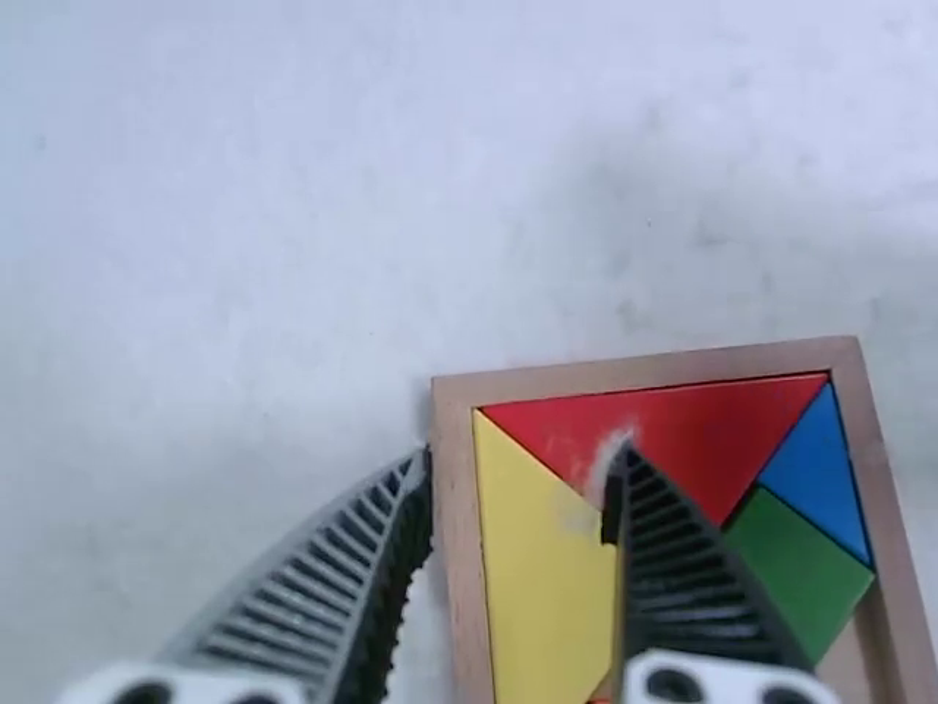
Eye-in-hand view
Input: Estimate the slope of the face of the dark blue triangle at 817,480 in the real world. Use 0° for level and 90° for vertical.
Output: 1 degree.
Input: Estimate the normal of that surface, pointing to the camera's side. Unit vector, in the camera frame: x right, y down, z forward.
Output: x=-0.01, y=-0.24, z=-0.97
